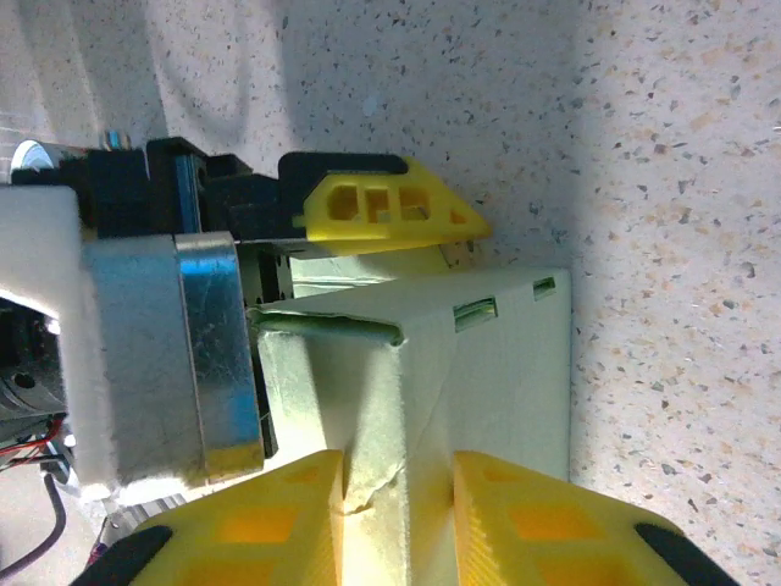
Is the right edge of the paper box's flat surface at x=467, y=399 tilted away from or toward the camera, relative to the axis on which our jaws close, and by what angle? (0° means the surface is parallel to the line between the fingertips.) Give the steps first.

Normal (right, down, forward): x=0.80, y=0.04, z=-0.60
Line between the fingertips: x=1.00, y=-0.01, z=-0.01
Result: away by 54°

